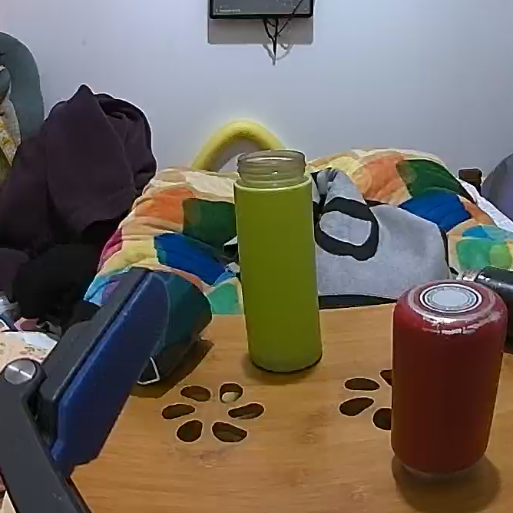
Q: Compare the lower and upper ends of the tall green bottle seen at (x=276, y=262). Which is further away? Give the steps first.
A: Ends: upper (x=271, y=149); lower (x=284, y=373)
Axis, lower to upper (right, down, forward): x=-0.05, y=-0.93, z=-0.35
Result: lower
